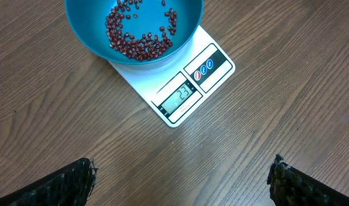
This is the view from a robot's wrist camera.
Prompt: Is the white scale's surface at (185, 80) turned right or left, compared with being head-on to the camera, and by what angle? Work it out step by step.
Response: Normal (right, down, forward): x=0.09, y=-0.04, z=-1.00
Result: Right by 9°.

